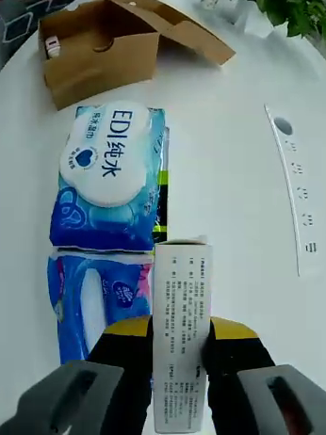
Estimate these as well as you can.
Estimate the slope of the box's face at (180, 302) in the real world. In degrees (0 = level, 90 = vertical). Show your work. Normal (right, down, forward): [-0.02, -0.28, -0.96]
Up: [0.12, -0.21, -0.97]
Result: 9 deg
